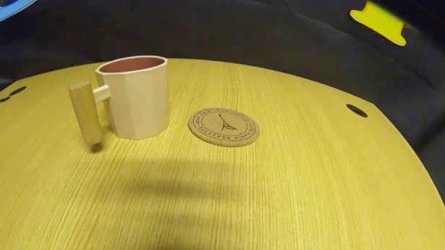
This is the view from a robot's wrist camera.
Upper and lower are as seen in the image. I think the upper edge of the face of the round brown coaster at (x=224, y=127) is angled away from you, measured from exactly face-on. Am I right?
yes
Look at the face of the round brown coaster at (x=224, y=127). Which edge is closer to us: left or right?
left
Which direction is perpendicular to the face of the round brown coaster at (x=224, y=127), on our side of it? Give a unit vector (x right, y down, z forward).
[0.14, -0.81, -0.57]
